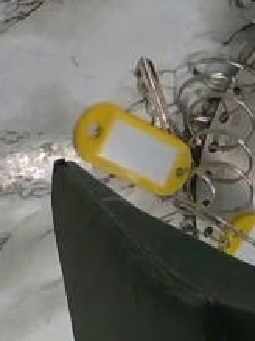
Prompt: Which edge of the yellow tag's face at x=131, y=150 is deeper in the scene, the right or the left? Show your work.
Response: Normal (right, down, forward): (0.51, 0.20, -0.84)
Result: Right

